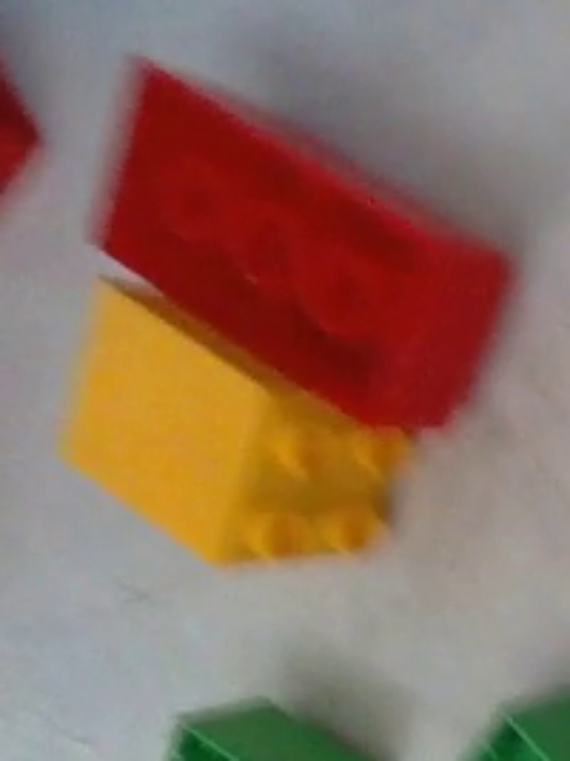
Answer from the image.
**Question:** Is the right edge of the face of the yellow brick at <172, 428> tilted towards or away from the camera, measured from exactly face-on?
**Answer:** Towards

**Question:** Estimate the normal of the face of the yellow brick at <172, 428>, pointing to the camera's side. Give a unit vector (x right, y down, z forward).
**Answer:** [-0.74, -0.02, -0.68]

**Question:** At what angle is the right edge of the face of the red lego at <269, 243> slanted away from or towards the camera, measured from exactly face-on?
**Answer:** 47° towards

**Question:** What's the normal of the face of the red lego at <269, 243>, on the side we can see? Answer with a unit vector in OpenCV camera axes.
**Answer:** [-0.73, 0.00, -0.69]

